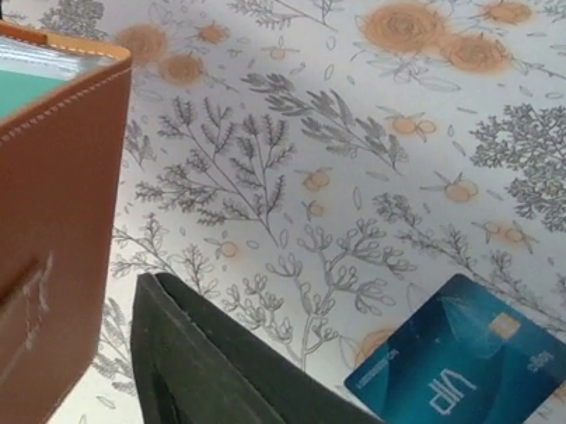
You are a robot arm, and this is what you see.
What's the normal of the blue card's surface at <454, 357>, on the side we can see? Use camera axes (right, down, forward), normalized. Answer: [0.04, -0.43, -0.90]
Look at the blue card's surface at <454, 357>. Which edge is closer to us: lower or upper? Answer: the lower edge
